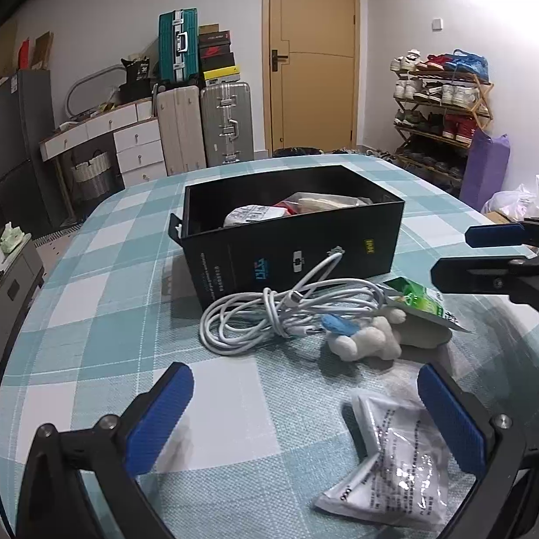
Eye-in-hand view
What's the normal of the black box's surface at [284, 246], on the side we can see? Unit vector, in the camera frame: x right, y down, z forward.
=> x=0.26, y=0.55, z=-0.79
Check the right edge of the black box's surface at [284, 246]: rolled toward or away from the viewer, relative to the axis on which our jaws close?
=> away
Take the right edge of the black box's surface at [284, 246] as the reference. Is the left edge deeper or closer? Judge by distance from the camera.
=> closer
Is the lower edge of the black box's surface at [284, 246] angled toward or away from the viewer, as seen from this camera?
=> away
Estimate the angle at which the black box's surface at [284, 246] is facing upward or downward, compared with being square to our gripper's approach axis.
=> down by 24 degrees
